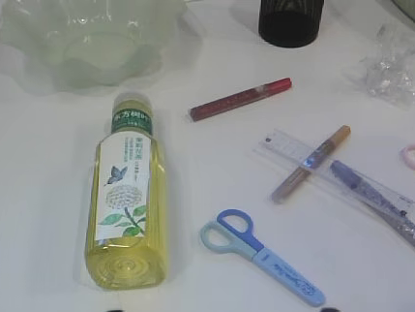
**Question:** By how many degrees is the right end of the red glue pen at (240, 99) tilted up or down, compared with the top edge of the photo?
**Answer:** 18° up

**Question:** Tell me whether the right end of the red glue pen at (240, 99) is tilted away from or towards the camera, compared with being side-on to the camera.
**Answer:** Away from the camera

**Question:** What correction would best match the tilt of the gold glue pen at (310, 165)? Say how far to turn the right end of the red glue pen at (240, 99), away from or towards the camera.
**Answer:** Turn it 12° away from the camera

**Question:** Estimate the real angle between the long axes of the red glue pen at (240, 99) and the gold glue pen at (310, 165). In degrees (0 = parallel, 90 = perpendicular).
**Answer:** 21°

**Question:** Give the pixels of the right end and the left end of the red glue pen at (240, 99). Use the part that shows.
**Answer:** (291, 82) and (190, 115)

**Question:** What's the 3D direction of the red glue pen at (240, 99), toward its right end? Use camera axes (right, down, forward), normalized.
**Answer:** x=0.89, y=-0.31, z=0.34

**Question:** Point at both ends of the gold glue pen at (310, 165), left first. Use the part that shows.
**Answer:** (273, 200) and (349, 127)

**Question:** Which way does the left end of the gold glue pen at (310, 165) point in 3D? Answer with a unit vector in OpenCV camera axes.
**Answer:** x=-0.67, y=0.54, z=-0.50

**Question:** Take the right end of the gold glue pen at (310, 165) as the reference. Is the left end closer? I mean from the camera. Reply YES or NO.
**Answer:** YES

